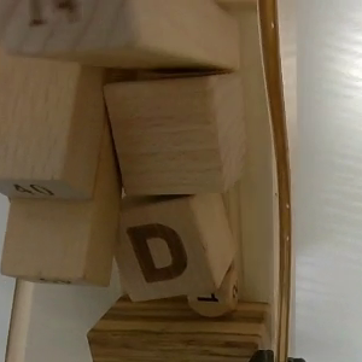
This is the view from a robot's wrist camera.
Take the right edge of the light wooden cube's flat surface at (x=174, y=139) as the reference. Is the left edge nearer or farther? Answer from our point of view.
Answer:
farther
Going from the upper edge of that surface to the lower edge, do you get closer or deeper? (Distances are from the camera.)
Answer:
deeper
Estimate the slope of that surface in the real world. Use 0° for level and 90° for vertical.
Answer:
3 deg
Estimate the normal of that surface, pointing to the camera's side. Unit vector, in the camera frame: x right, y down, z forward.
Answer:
x=-0.23, y=0.22, z=-0.95
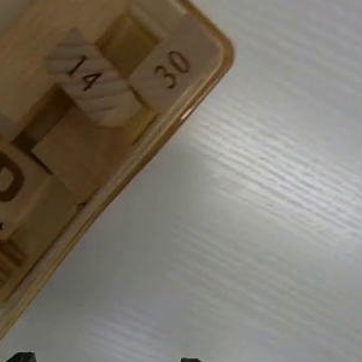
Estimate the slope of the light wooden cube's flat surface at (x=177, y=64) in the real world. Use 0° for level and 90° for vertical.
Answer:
5 deg
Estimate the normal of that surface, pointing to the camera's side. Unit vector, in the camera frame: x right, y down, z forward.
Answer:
x=0.01, y=0.05, z=-1.00
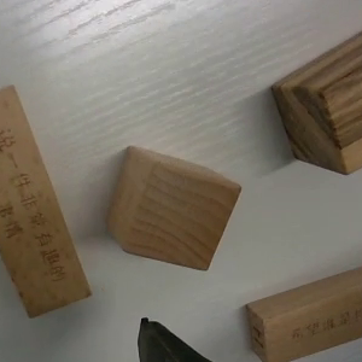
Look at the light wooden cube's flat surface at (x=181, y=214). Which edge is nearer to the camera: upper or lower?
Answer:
the upper edge
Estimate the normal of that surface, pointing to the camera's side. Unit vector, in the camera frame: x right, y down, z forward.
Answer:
x=0.30, y=0.22, z=-0.93
